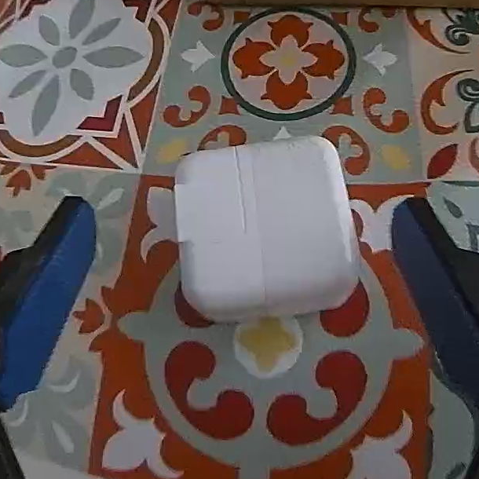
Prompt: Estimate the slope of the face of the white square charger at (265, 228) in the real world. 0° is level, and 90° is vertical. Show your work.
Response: Normal (right, down, forward): [-0.10, -0.26, -0.96]
Up: [-0.11, -0.31, -0.95]
Result: 3°.

